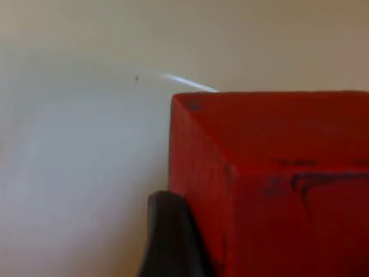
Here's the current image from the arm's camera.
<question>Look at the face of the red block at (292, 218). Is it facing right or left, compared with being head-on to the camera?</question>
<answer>right</answer>
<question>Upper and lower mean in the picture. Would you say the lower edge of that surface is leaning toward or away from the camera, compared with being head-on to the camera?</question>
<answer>away</answer>
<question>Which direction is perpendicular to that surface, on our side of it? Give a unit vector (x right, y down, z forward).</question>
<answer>x=0.16, y=0.15, z=-0.98</answer>
